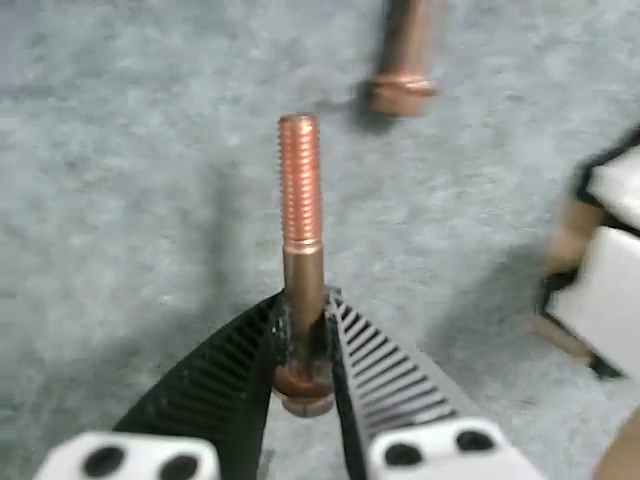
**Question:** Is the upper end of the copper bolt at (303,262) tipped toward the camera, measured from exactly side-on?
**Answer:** Yes.

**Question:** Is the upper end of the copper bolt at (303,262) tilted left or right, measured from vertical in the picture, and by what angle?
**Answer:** Left by 1°.

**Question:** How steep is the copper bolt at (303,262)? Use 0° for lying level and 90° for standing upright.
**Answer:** 7°.

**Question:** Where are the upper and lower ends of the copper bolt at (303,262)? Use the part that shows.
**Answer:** (299,115) and (306,415)

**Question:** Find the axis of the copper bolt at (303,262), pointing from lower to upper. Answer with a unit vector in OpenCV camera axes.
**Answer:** [-0.01, -0.97, -0.25]

